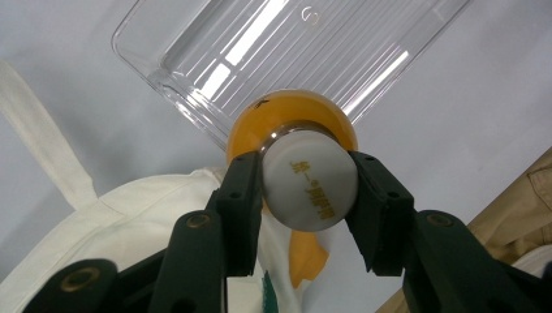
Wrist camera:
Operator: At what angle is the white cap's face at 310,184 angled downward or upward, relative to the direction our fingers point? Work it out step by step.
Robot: Normal (right, down, forward): (0.00, 0.14, -0.99)
Fingers: (0.00, -0.30, 0.95)
Result: 9° up
